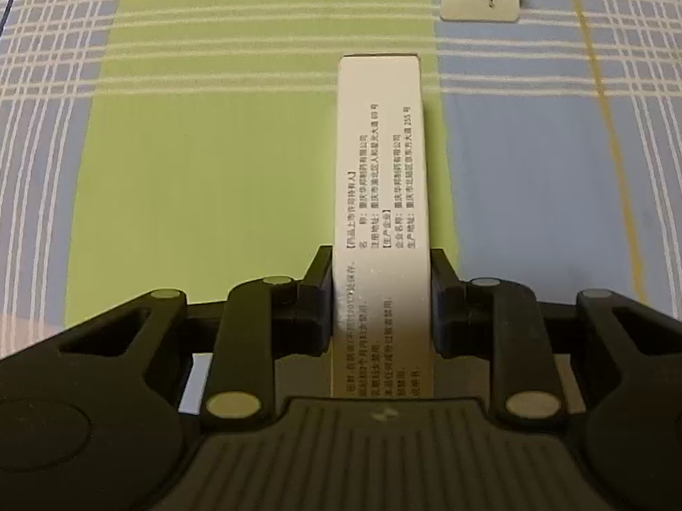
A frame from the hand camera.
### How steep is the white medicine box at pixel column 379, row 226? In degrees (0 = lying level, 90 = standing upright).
0°

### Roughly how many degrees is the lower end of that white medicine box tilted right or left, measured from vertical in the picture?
0°

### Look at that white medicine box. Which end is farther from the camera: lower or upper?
the upper end

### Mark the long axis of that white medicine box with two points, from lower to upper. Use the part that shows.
column 378, row 398 and column 379, row 54

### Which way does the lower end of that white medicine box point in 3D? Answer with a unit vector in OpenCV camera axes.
[-0.02, 0.99, -0.13]

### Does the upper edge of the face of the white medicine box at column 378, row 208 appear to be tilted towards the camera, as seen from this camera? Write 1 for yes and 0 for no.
0

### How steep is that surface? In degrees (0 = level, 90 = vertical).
2°

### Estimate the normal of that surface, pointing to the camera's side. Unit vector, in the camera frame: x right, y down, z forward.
[-0.07, -0.13, -0.99]

